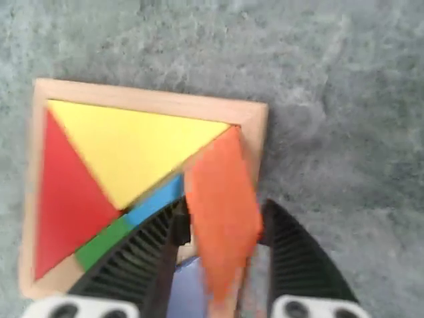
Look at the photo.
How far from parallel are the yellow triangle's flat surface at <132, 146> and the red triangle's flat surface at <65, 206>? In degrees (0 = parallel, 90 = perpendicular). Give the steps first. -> Normal (right, down, forward): x=-0.32, y=0.09, z=-0.94
Other normal: x=-0.32, y=0.07, z=-0.95
Result: 1 degree
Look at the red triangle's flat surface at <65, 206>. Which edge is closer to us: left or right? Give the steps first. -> Normal (right, down, forward): x=-0.32, y=0.07, z=-0.95
Result: the right edge
